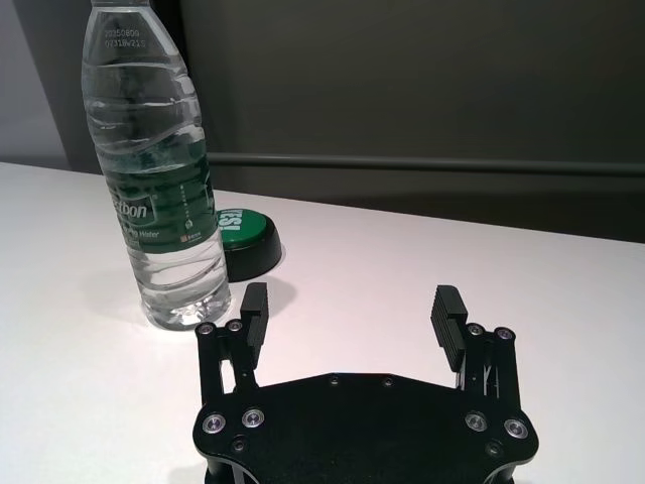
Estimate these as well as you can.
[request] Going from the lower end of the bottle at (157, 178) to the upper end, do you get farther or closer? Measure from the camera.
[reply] closer
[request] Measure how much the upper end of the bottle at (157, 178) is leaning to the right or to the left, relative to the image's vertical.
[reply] 14 deg left
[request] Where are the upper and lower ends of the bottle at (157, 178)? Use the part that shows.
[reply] (112, 0) and (195, 326)
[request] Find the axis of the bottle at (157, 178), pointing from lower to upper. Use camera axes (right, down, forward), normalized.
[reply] [-0.04, -0.87, -0.48]
